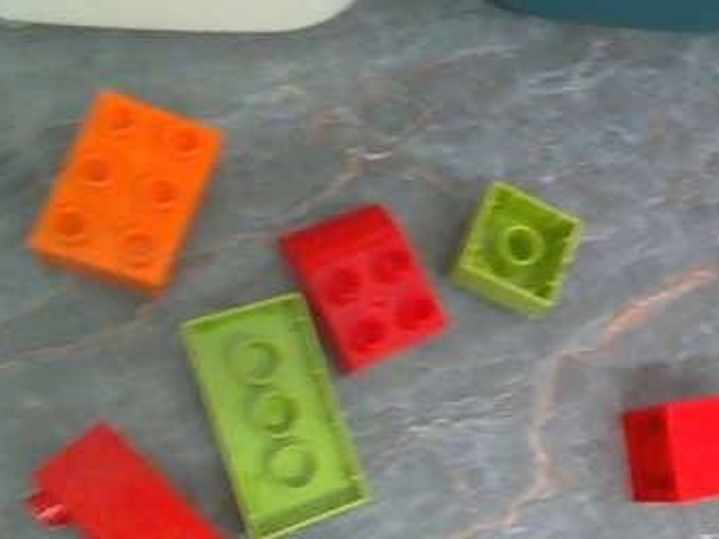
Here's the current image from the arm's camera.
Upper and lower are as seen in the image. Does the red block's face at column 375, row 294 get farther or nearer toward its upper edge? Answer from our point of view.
farther

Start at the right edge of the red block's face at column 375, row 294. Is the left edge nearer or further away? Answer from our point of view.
nearer

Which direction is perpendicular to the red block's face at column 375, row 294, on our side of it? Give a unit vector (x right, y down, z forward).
x=0.15, y=-0.27, z=-0.95

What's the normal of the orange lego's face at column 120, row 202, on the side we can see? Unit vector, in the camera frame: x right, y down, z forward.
x=0.19, y=-0.24, z=-0.95

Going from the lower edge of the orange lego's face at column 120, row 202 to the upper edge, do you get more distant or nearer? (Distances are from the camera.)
more distant

